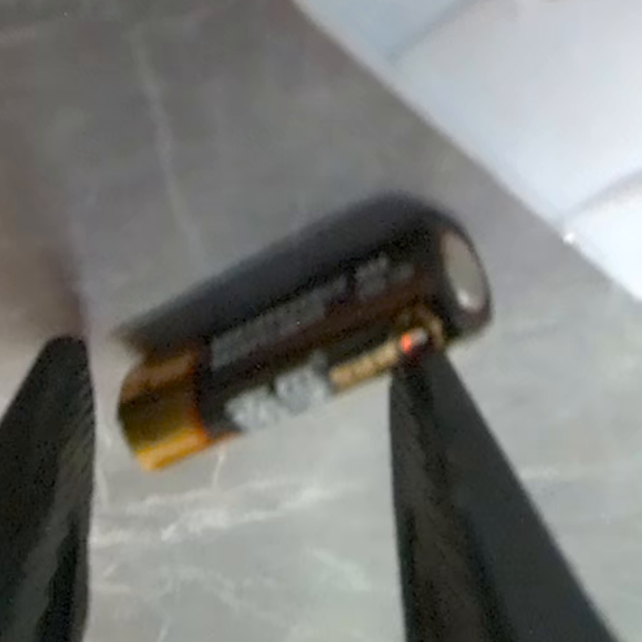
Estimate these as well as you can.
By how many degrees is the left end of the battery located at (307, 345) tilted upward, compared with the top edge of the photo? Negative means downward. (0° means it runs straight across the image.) -28
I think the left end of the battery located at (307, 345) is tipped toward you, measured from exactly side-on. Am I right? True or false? false
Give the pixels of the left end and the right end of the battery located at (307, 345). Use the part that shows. (125, 440) and (477, 255)
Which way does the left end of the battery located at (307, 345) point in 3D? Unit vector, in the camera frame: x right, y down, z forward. [-0.79, 0.37, 0.49]
